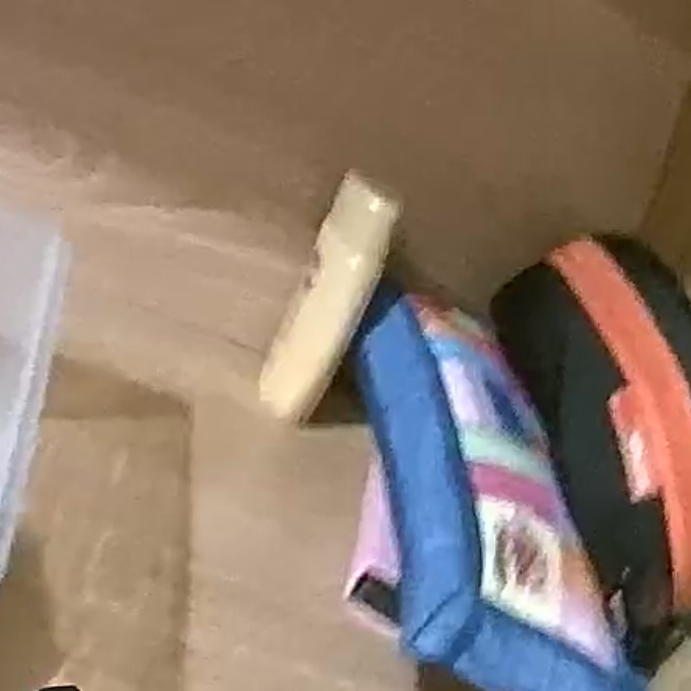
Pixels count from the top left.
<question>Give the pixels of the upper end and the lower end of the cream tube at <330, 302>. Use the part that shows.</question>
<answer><378, 183> and <275, 419></answer>
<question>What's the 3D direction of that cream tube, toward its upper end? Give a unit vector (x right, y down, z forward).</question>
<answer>[0.44, -0.81, -0.39]</answer>
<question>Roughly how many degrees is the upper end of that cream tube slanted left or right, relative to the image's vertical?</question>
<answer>right by 24 deg</answer>
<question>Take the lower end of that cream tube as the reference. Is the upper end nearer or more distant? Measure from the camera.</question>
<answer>nearer</answer>
